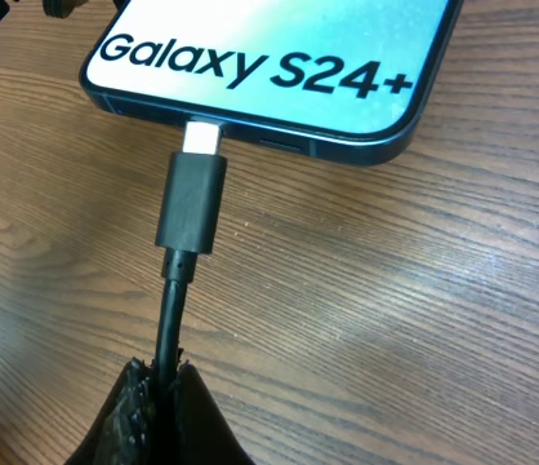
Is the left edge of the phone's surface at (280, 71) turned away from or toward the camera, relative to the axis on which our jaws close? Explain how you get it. Normal (right, down, forward): (-0.11, -0.39, -0.92)
Line between the fingertips: (0.98, 0.01, 0.22)
Result: Away
